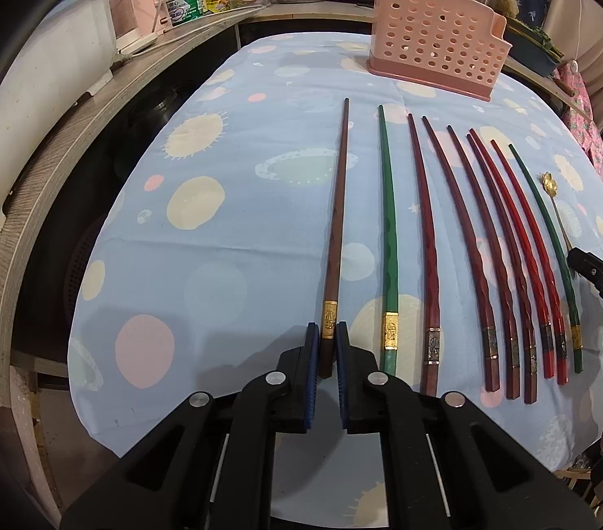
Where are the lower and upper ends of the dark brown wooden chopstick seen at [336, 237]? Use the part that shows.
[323, 378] and [346, 98]
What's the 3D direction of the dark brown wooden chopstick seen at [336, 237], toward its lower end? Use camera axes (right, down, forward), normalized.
[-0.13, 0.91, -0.38]
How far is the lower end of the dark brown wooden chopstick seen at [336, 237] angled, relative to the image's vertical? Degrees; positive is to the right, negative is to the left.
-5
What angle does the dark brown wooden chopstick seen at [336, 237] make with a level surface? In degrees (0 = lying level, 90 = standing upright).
0°
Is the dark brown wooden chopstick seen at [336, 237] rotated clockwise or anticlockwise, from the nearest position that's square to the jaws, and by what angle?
clockwise by 6°
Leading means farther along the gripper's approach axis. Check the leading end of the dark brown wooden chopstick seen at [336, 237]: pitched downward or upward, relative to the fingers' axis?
up
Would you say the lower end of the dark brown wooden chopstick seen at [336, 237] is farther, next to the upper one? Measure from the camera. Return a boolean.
false
